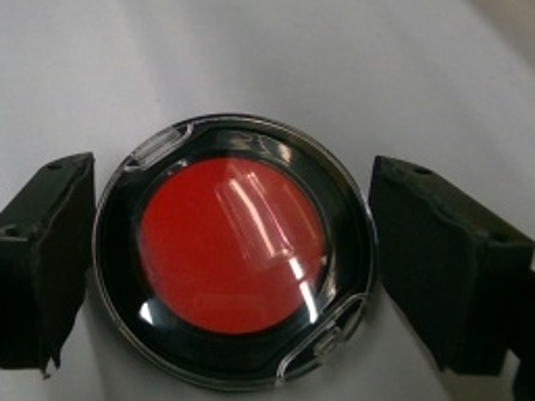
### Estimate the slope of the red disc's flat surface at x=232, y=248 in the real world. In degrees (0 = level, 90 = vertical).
2 degrees

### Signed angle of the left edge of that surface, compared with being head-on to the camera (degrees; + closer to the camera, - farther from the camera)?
4

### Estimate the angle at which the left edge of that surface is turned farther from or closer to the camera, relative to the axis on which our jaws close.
farther from the camera by 2 degrees

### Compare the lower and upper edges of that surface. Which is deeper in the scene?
the upper edge

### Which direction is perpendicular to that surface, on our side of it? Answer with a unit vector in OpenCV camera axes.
x=0.14, y=-0.34, z=-0.93

